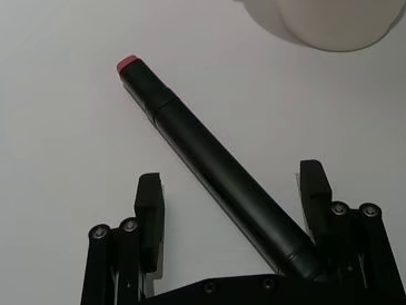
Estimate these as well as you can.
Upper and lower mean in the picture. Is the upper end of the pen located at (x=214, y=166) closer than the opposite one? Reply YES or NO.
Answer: NO
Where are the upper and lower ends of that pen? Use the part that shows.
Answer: (x=123, y=59) and (x=319, y=287)
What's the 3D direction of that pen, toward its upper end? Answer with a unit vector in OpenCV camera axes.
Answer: (-0.58, -0.66, 0.48)
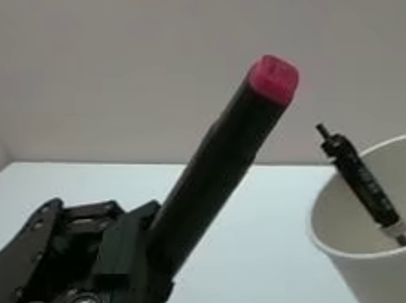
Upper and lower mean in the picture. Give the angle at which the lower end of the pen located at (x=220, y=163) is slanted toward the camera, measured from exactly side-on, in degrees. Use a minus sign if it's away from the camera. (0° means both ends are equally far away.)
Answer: -40
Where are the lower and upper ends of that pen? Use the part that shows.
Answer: (x=149, y=271) and (x=286, y=61)
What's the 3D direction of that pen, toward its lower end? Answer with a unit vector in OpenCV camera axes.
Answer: (-0.41, 0.66, 0.63)
